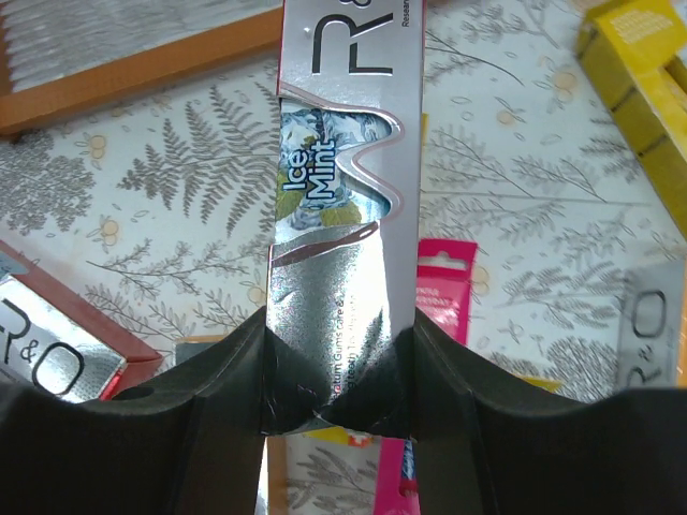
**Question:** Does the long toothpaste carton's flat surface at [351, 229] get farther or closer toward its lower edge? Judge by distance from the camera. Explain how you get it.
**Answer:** Normal (right, down, forward): (-0.03, -0.16, -0.99)
Result: closer

